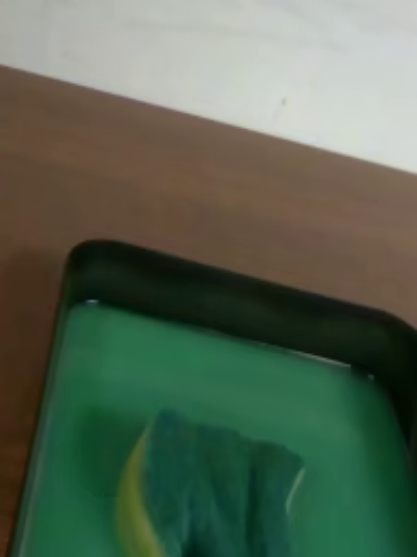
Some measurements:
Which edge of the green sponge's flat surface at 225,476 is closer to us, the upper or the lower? The lower edge
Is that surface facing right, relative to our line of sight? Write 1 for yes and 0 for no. 1
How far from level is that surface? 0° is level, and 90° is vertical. 4 degrees
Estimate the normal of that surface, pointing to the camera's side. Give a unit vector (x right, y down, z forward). [0.38, -0.73, -0.57]
